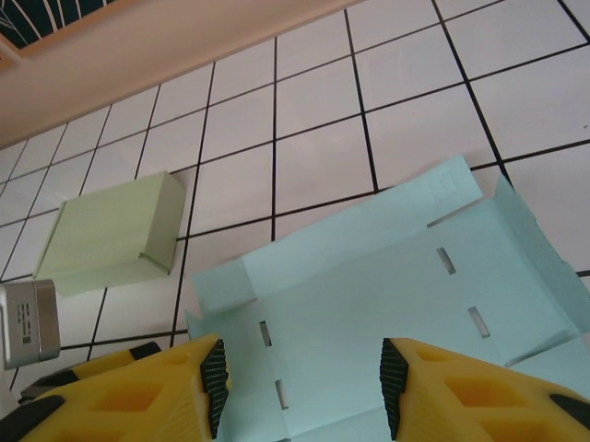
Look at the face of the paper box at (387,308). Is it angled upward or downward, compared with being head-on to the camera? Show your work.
Normal (right, down, forward): [-0.38, -0.48, -0.79]
Result: Up.
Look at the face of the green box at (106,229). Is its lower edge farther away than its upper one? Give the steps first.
Normal (right, down, forward): [-0.37, -0.48, -0.79]
Result: No.
